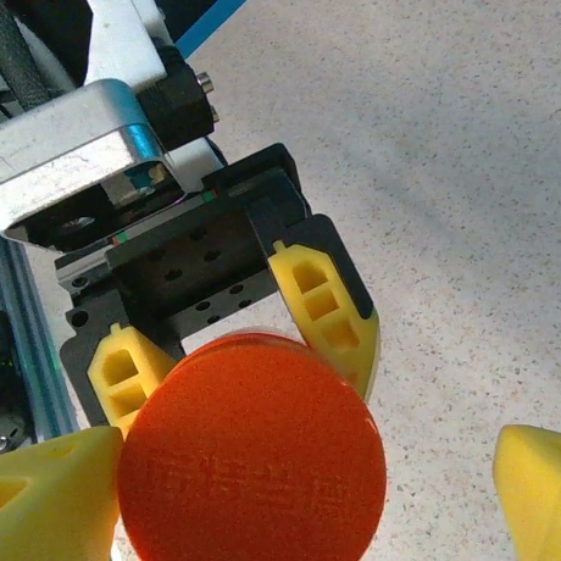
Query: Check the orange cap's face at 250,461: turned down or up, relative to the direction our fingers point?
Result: up
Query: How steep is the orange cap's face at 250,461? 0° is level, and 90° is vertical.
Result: 35 degrees
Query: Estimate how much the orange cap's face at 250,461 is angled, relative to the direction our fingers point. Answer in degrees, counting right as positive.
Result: 6
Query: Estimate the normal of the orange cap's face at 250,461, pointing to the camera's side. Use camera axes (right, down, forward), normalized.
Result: [0.03, -0.14, -0.99]
